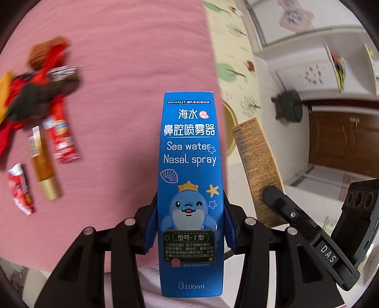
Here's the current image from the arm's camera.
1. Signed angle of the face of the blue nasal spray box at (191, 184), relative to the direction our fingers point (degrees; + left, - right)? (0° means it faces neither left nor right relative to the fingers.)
1
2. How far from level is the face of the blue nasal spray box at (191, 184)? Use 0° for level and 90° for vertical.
35°.
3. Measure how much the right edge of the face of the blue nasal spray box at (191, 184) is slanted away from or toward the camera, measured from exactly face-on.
0°.
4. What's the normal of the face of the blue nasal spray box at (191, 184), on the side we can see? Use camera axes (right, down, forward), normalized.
(-0.01, -0.31, -0.95)
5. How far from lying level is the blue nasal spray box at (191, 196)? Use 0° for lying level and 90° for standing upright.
20°.
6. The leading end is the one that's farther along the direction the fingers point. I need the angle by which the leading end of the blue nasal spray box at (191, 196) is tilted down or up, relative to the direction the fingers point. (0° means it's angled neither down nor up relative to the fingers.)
58° up.
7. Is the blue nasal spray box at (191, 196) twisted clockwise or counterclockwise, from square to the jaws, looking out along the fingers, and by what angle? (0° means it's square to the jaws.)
0°.
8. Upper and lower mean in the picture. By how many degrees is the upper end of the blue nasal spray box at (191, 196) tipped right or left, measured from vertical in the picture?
0°.
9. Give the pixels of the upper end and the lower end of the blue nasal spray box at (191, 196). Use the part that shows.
(192, 90) and (190, 298)
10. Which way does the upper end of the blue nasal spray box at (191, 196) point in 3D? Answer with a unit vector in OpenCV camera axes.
(0.01, -0.95, 0.31)
